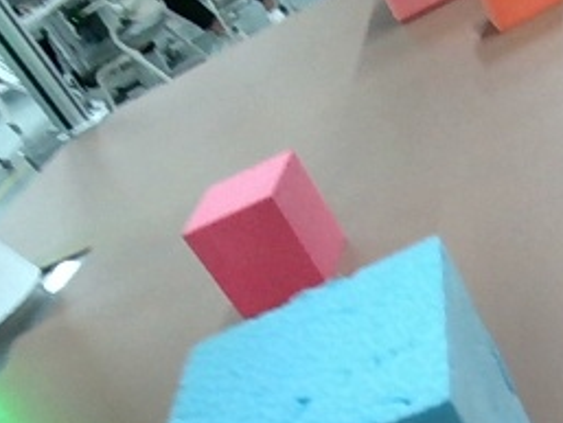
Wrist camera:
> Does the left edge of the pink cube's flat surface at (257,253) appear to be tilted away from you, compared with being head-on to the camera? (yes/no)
yes
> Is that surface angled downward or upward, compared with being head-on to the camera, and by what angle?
28° down
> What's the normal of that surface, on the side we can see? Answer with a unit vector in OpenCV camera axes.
x=-0.25, y=0.41, z=-0.87
